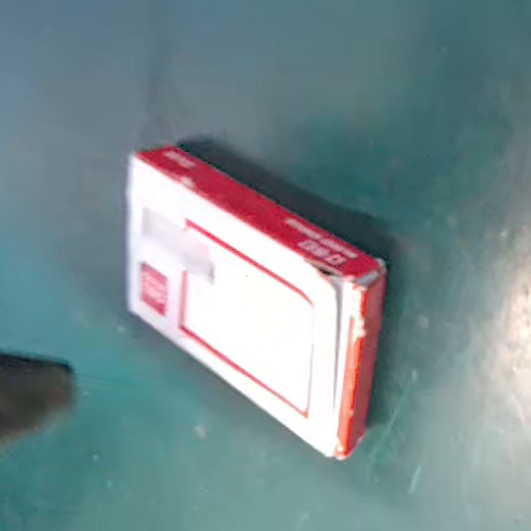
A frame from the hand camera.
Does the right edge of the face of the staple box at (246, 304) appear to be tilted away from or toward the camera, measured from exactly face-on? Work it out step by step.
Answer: Normal (right, down, forward): (-0.77, 0.25, -0.59)
Result: toward the camera
